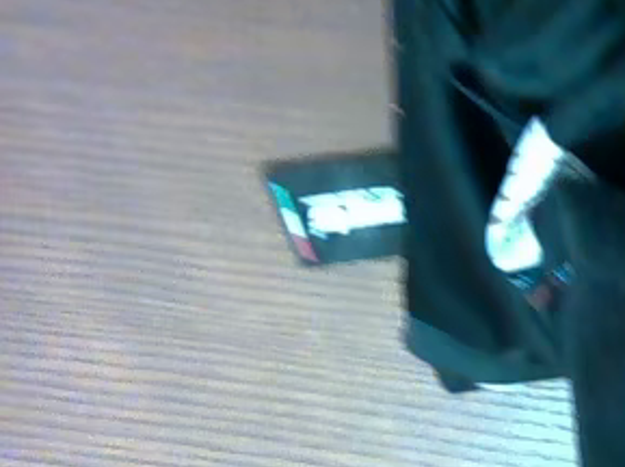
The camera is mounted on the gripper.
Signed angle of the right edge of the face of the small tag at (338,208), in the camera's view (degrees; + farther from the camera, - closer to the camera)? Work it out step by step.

Normal (right, down, forward): [-0.51, 0.35, -0.79]
Result: -31

